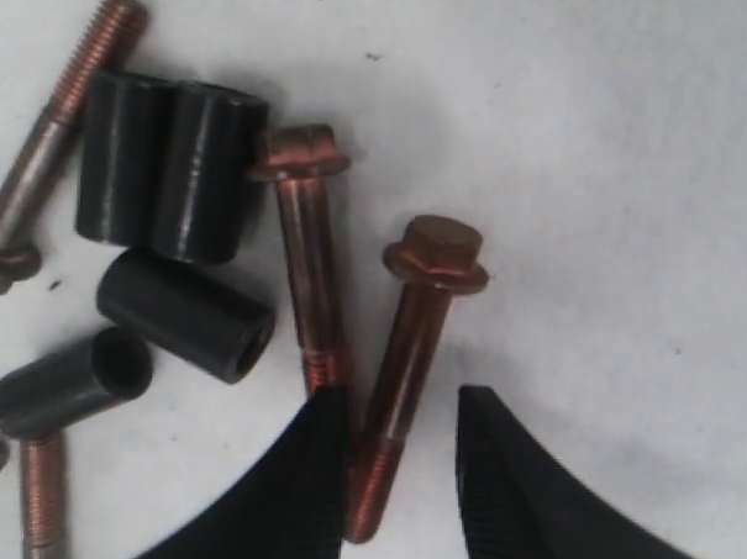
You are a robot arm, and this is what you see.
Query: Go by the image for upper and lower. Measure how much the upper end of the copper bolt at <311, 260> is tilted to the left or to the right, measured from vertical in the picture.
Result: 8° left
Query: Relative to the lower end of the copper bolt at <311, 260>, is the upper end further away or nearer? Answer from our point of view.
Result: Nearer
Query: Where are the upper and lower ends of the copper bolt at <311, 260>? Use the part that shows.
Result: <291, 128> and <330, 391>
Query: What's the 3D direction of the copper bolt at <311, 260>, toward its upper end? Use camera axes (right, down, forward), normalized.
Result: [-0.11, -0.95, -0.30]
